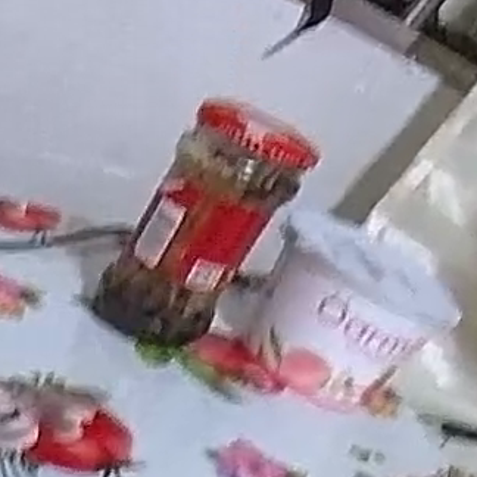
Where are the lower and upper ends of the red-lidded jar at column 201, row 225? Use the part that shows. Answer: column 137, row 338 and column 270, row 115
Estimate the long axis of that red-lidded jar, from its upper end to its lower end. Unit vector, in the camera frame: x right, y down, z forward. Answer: (-0.47, 0.84, 0.28)
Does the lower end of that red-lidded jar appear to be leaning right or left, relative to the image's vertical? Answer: Left.
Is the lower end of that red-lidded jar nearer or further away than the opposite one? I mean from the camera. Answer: Further away.
